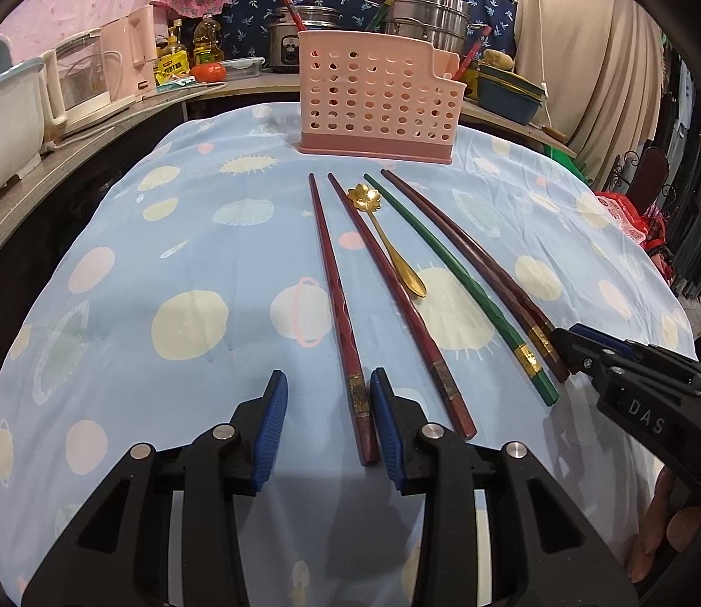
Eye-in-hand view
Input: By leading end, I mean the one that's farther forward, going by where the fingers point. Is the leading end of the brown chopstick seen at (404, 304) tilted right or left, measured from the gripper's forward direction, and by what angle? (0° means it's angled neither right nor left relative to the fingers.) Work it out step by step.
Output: Ends: upper (328, 174); lower (468, 439)
Axis, lower to upper (right, down, forward): [-0.30, -0.75, 0.59]
Fingers: [-0.09, -0.27, 0.96]
Result: left by 18 degrees
